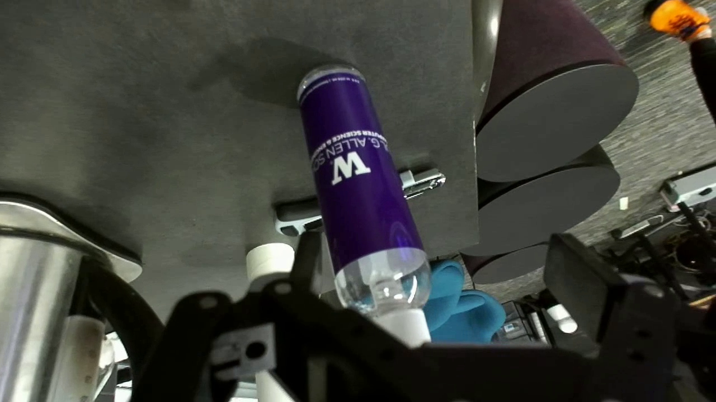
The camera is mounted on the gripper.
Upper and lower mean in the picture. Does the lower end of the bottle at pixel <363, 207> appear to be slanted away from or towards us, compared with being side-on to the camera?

Towards.

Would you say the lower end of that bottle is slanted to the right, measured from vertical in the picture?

Yep.

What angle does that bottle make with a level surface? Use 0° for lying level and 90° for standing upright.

89°.

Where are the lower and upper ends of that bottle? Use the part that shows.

<402, 349> and <323, 66>

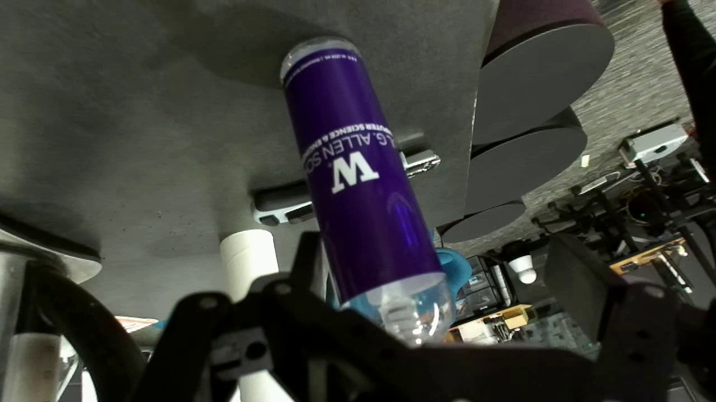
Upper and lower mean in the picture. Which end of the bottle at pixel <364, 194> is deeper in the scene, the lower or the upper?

Upper.

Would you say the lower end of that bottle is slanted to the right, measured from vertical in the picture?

Yep.

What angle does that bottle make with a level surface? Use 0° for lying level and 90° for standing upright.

88°.

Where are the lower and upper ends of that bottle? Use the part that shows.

<414, 348> and <314, 38>

